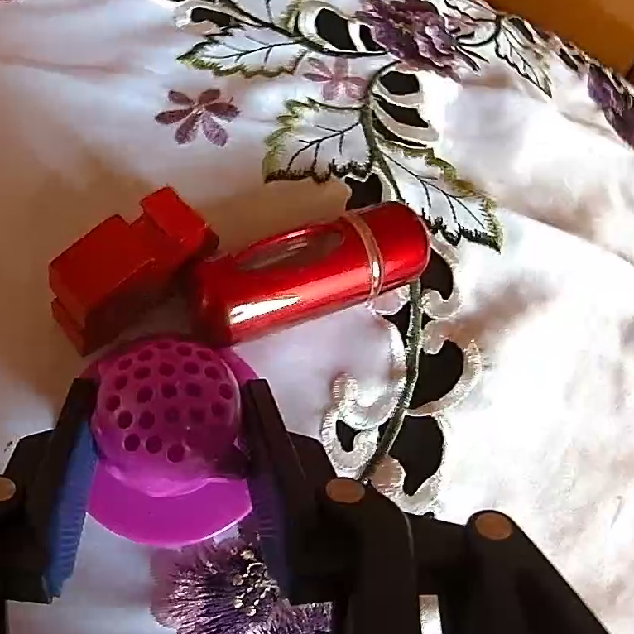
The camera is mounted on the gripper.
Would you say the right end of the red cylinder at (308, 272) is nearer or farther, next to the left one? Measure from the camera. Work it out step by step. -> Ends: right (426, 229); left (189, 313)
Axis, left to right (right, down, forward): (0.88, -0.33, 0.35)
Result: Farther
